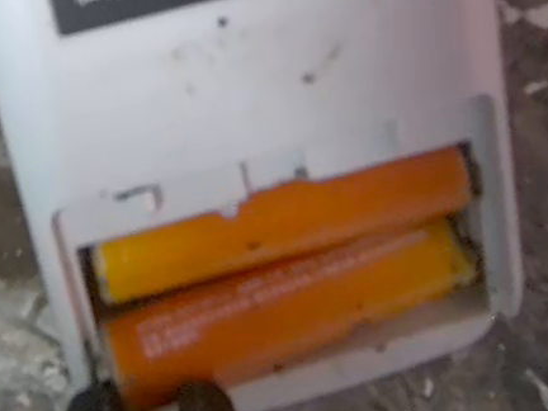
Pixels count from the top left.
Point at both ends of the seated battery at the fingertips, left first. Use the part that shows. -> <93, 277> and <470, 174>
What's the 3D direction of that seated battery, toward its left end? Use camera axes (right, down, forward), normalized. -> x=-0.96, y=0.25, z=-0.14
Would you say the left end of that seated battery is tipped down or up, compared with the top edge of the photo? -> down
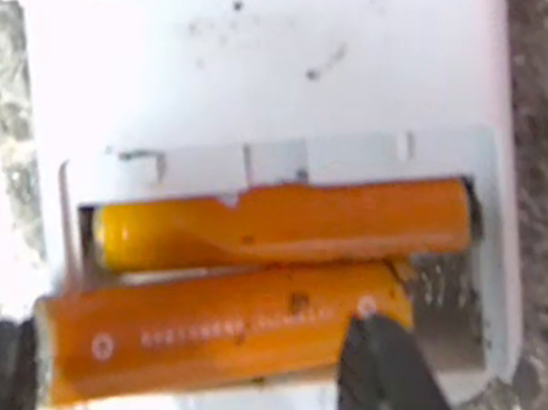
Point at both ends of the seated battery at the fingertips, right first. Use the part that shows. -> <472, 214> and <92, 242>
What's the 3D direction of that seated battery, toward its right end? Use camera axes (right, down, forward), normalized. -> x=0.99, y=-0.08, z=0.07
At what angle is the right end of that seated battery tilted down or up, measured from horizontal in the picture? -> 4° up
